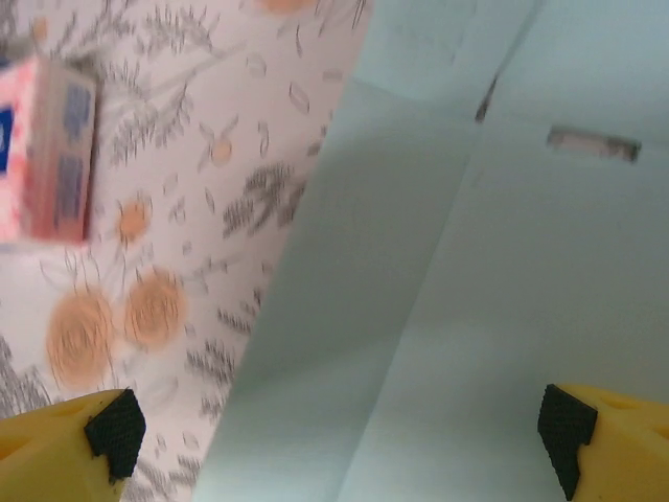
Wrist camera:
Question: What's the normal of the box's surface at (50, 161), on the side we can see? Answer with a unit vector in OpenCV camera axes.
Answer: (0.90, -0.07, -0.43)

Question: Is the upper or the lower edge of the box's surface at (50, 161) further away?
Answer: The upper edge.

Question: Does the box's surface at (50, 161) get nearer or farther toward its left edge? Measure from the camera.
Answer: Nearer.

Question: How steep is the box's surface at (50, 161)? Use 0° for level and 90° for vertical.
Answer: 88 deg.

